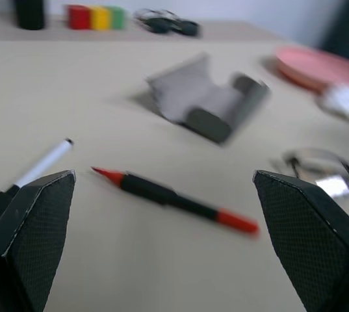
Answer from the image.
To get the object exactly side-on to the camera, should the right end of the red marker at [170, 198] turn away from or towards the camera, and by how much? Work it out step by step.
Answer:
Ends: right [258, 230]; left [91, 168]
Axis, left to right (right, down, forward): x=0.94, y=0.33, z=-0.05
Result: 0°
